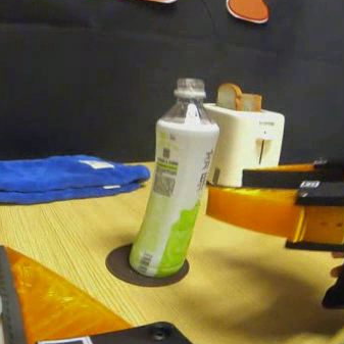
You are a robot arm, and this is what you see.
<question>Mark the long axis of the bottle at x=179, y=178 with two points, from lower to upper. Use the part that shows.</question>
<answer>x=150, y=276 and x=190, y=78</answer>
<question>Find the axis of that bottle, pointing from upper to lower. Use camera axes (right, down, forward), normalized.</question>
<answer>[-0.14, 0.95, 0.28]</answer>
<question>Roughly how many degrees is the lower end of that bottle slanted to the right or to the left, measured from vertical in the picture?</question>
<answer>Left by 11°.</answer>
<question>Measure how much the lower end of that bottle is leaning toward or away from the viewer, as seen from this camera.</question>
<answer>Away by 19°.</answer>
